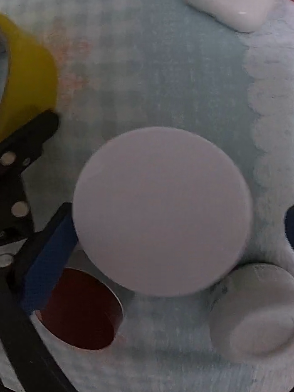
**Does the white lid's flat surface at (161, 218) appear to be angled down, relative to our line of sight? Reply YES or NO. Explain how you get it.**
Normal (right, down, forward): [-0.16, 0.16, -0.97]
Result: YES

